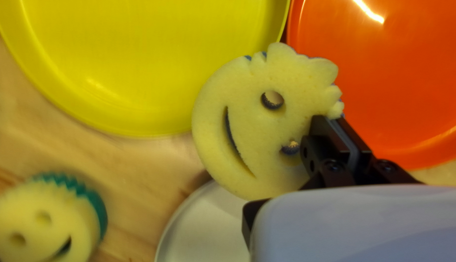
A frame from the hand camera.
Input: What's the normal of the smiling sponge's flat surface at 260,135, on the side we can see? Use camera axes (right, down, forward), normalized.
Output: [-0.23, 0.32, -0.92]
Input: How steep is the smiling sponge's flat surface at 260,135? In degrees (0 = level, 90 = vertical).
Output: 17 degrees
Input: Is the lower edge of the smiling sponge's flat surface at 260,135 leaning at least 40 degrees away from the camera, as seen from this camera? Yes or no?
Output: no
